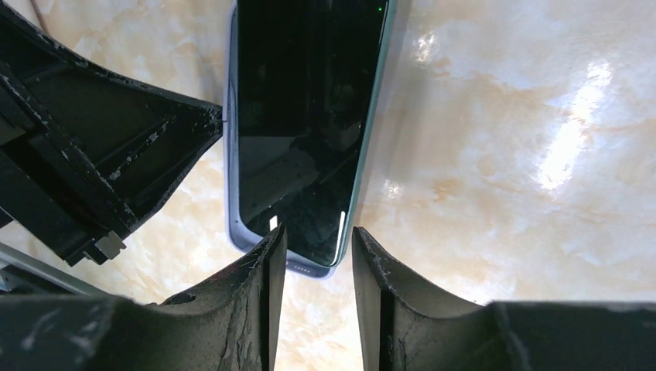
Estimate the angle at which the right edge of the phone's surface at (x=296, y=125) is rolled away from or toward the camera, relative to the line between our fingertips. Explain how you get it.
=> Normal (right, down, forward): x=-0.37, y=0.42, z=-0.83
Line between the fingertips: x=1.00, y=0.01, z=0.01
Result: 22 degrees toward
